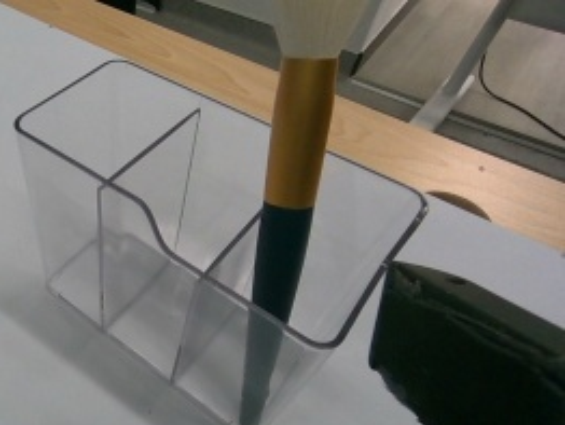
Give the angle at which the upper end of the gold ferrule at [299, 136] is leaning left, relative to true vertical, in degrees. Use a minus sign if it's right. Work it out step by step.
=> Ends: upper [311, 59]; lower [288, 208]
Axis, lower to upper (right, down, forward): [0.11, -0.93, -0.35]
Up: [0.26, -0.68, -0.69]
Result: 13
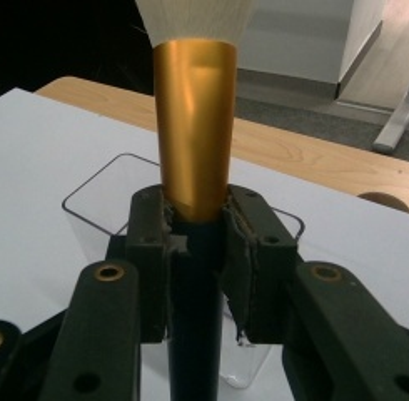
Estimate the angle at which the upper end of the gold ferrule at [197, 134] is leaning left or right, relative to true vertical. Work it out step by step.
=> Ends: upper [198, 39]; lower [196, 221]
Axis, lower to upper (right, down, forward): [0.02, -0.94, -0.34]
Up: [-0.05, -0.71, -0.70]
Result: Right by 5°
